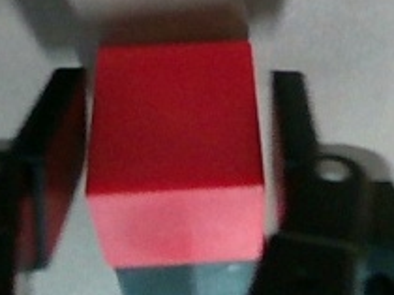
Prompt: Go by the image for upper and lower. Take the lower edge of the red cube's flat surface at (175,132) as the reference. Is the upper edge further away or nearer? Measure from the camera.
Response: further away

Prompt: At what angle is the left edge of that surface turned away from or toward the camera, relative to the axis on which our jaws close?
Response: 1 degree toward the camera

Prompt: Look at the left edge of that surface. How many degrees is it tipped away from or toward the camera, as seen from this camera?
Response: 3 degrees away from the camera

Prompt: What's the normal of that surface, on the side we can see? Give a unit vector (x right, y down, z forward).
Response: (-0.02, -0.48, -0.88)

